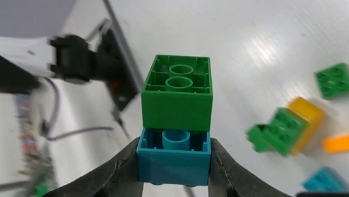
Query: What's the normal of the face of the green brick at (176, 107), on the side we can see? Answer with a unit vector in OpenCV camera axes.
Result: x=-0.06, y=0.45, z=-0.89
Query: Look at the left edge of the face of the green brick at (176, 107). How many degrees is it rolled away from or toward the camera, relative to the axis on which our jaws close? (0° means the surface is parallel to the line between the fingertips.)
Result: away by 1°
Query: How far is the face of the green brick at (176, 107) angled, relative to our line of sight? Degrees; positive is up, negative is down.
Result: -29
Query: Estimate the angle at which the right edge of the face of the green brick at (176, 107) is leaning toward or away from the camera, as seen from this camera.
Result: toward by 4°
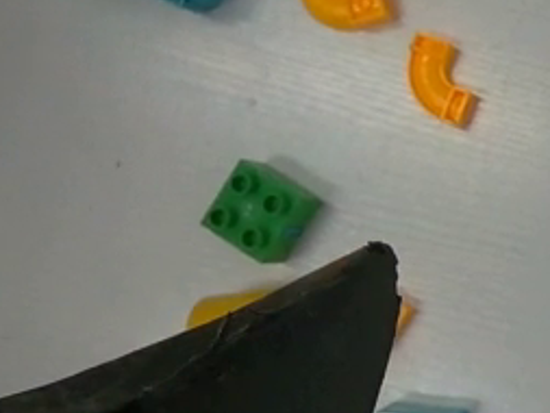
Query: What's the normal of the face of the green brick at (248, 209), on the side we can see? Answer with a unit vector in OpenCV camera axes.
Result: x=-0.41, y=-0.07, z=-0.91
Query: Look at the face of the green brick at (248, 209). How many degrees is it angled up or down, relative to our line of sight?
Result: up by 4°
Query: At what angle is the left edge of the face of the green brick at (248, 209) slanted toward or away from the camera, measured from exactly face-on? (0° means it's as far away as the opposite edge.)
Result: away by 26°
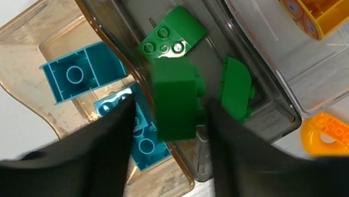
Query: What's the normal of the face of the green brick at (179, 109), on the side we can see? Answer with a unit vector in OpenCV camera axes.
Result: x=-0.03, y=0.31, z=-0.95
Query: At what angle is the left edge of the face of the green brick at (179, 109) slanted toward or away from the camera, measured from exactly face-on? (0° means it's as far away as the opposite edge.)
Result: away by 1°
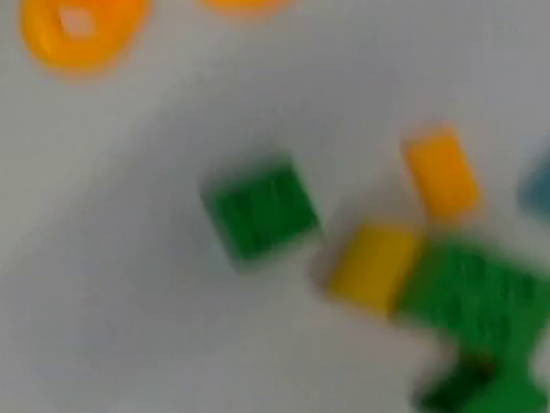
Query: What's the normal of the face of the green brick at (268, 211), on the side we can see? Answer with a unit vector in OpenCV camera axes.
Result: x=0.26, y=-0.09, z=-0.96
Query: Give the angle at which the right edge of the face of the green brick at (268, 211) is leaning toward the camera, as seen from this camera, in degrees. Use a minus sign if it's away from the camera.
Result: -15
